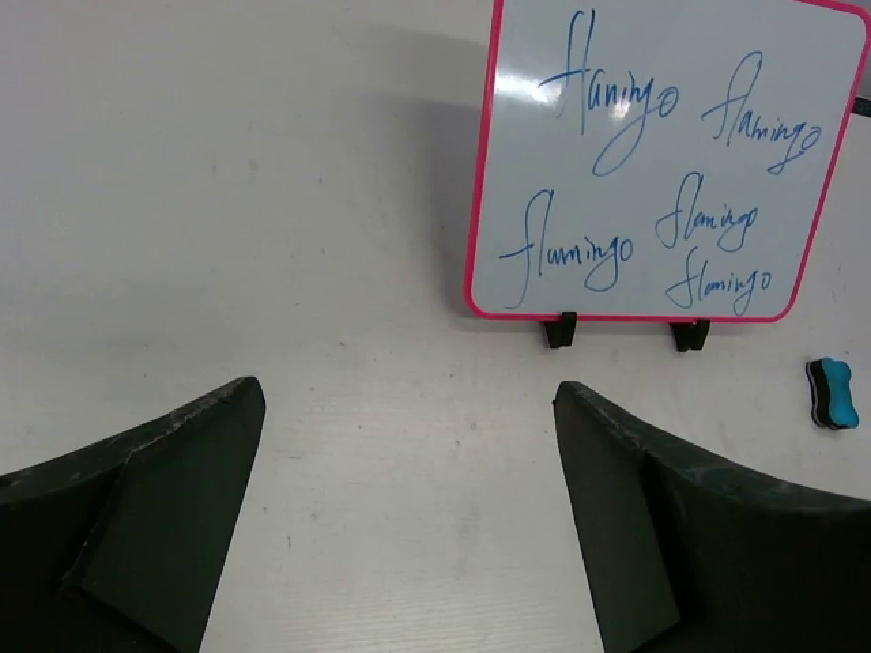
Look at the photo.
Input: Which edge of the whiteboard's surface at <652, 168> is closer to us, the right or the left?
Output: Left.
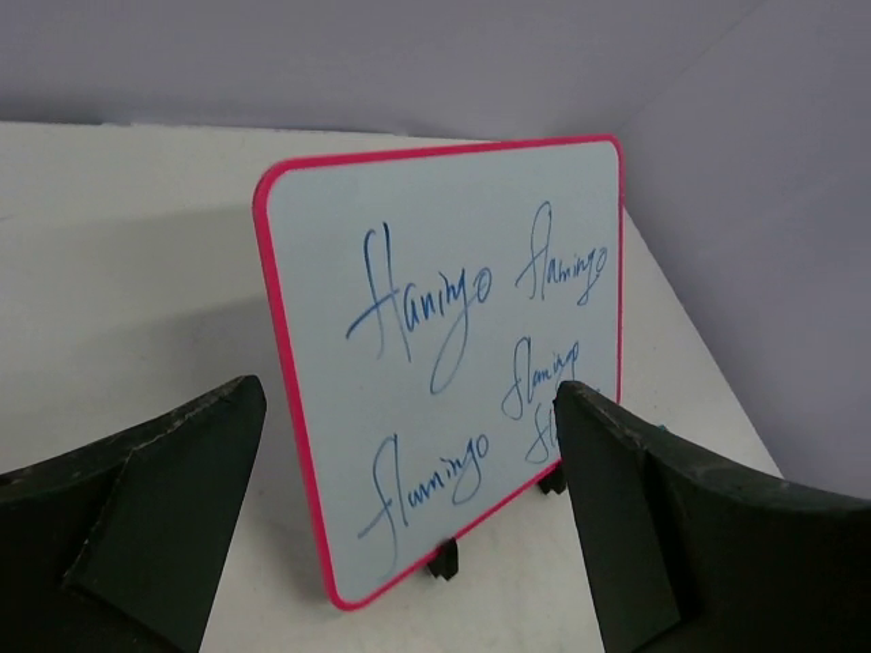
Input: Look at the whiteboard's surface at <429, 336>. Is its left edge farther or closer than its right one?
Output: Closer.
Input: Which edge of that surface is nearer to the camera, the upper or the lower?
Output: Upper.
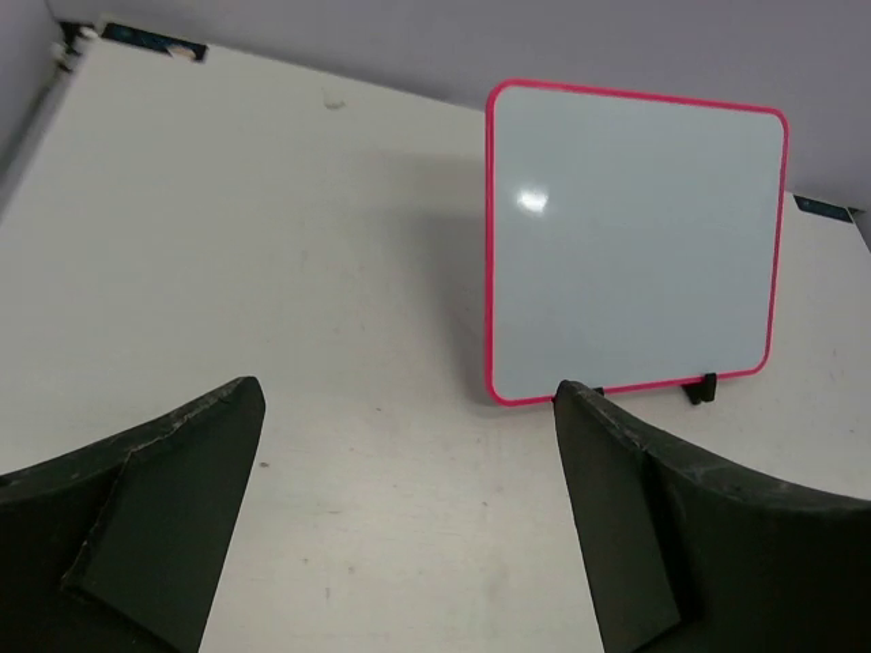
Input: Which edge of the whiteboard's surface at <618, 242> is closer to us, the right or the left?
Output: Left.
